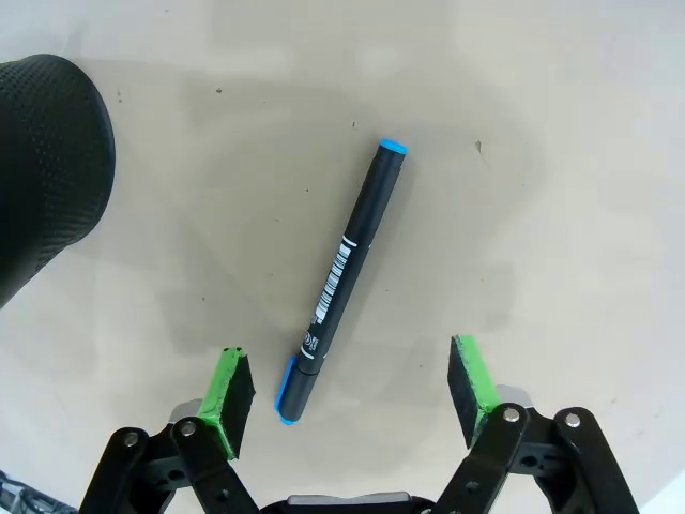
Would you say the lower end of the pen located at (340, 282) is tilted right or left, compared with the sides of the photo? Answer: Left
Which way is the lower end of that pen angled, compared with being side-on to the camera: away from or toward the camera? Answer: Away
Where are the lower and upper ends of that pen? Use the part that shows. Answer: (283, 422) and (396, 142)
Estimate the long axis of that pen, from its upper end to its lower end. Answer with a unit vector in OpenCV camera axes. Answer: [-0.33, 0.85, 0.40]
